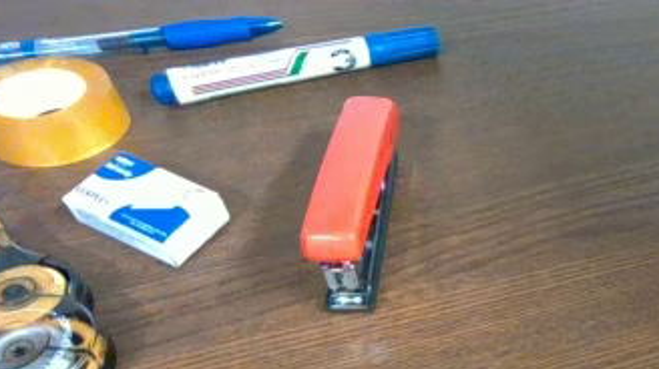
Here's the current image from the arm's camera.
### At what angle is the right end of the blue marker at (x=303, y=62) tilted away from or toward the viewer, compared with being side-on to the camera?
6° away

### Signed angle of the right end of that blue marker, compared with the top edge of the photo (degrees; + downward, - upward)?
-10

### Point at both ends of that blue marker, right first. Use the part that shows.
(x=439, y=38) and (x=152, y=90)

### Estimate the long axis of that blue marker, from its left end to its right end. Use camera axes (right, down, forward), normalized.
[0.96, -0.28, 0.08]

